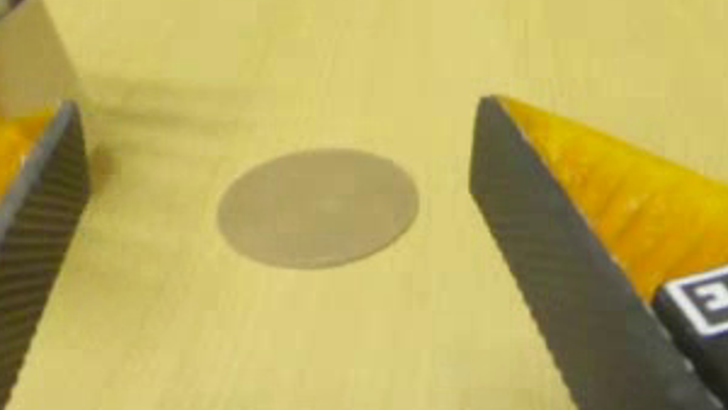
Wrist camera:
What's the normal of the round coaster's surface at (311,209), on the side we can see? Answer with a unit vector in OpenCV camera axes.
(-0.12, -0.67, -0.73)

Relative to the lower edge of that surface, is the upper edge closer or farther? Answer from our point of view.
farther

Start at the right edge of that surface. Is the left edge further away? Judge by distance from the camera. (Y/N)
Y

